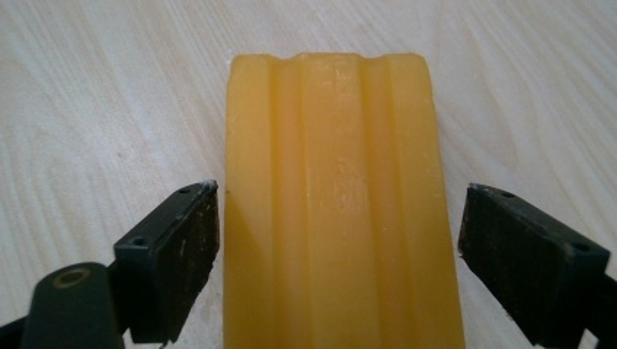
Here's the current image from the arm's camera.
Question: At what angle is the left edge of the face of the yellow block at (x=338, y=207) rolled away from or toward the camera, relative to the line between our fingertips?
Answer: toward the camera by 1 degree

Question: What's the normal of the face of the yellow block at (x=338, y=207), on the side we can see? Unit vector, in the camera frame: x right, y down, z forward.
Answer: (0.03, -0.19, -0.98)

